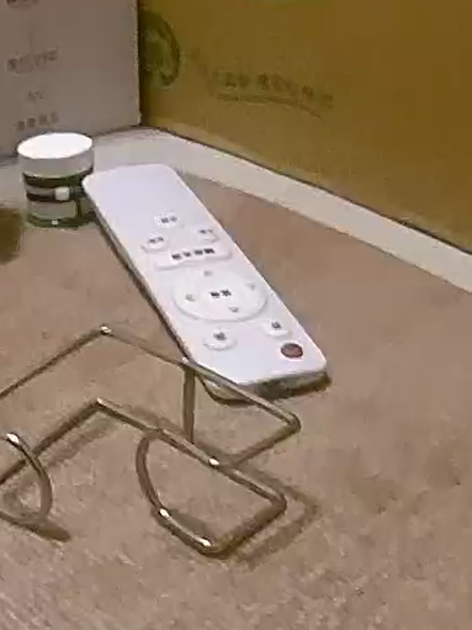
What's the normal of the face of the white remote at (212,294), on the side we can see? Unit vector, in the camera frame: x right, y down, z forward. x=0.03, y=-0.81, z=-0.59
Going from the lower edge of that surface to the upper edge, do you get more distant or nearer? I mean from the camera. More distant.
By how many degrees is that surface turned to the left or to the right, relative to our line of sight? 1° right.
